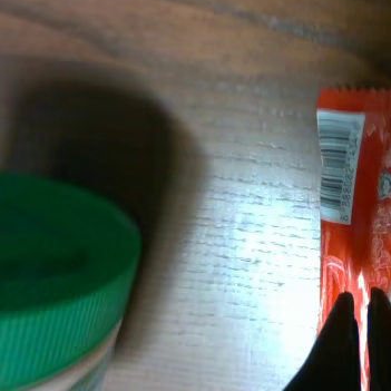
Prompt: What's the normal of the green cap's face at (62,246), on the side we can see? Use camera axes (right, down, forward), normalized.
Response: (0.30, -0.82, -0.48)

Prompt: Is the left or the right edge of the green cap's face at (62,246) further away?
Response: The right edge.

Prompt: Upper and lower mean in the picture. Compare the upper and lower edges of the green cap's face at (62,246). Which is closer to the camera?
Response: The lower edge.

